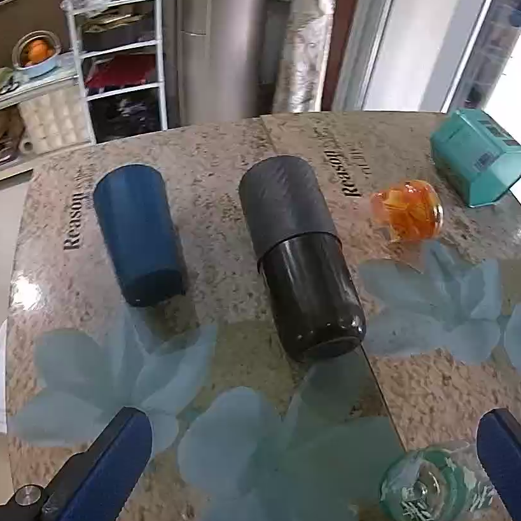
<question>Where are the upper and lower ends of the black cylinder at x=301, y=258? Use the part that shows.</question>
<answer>x=271, y=157 and x=330, y=358</answer>
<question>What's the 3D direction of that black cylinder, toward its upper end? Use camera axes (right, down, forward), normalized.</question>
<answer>(-0.21, -0.86, 0.47)</answer>
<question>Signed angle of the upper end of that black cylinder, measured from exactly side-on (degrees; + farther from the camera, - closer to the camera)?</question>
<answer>29</answer>
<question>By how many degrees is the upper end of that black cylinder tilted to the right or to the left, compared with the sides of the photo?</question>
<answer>left by 16°</answer>
